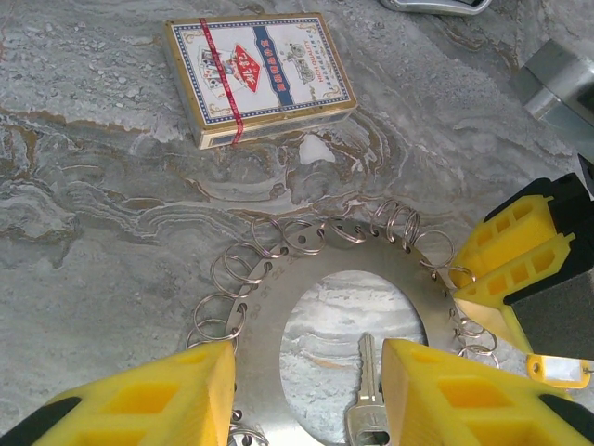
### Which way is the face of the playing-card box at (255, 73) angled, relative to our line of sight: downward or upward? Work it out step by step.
Normal (right, down, forward): [0.35, -0.21, -0.91]
Result: up

